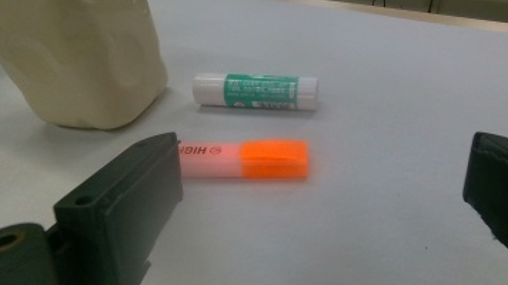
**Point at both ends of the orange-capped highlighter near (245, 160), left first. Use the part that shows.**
(179, 161) and (307, 159)

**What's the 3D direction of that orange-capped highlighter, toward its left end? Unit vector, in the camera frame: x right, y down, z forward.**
[-0.99, 0.02, 0.16]

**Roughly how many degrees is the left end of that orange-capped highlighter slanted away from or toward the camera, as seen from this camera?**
11 deg away from the camera

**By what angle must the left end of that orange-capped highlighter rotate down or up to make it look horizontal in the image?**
turn it 1 deg up

